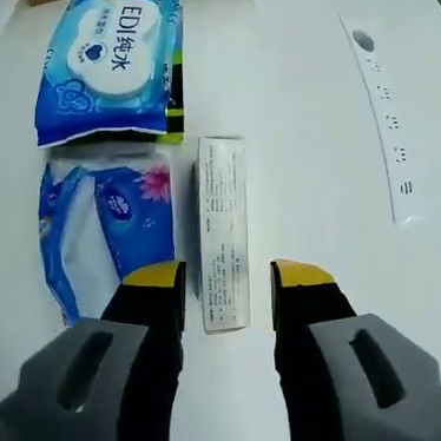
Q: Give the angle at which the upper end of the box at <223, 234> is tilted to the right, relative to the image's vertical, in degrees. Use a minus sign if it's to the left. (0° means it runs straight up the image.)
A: -2
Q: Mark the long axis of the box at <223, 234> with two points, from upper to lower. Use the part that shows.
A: <221, 138> and <226, 330>
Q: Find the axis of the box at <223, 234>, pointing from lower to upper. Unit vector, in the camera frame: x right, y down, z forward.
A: [-0.03, -1.00, -0.03]
